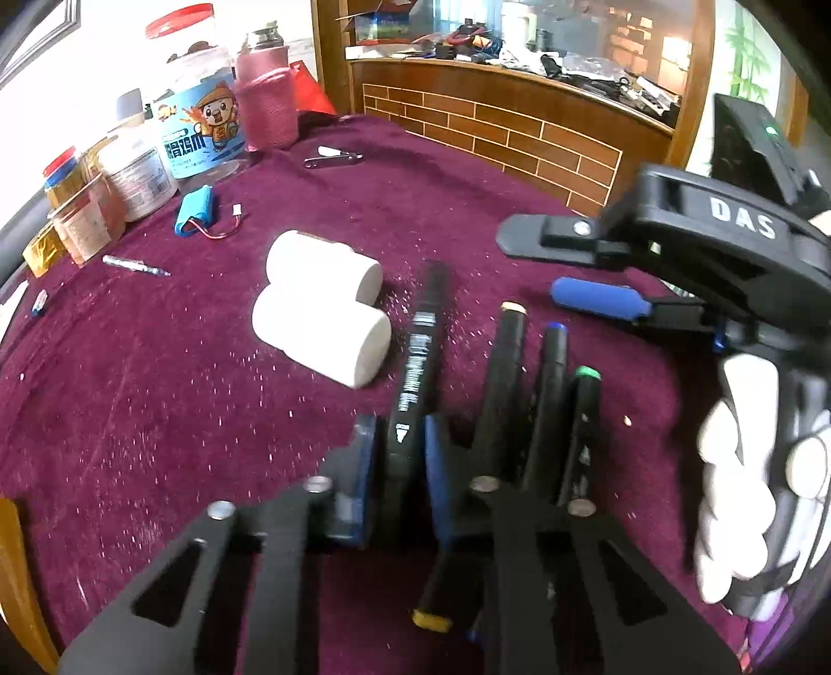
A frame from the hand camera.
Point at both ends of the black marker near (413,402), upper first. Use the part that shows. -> (436,260) and (386,541)
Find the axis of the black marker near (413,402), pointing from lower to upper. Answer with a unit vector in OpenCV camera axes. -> (0.15, -0.81, 0.57)
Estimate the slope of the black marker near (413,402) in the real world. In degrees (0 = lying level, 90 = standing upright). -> 2°
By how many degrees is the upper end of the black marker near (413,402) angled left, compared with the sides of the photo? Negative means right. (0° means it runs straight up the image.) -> -10
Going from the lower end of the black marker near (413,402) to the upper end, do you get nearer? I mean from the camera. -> nope
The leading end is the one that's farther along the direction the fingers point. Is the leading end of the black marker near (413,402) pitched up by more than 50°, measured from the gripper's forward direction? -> nope
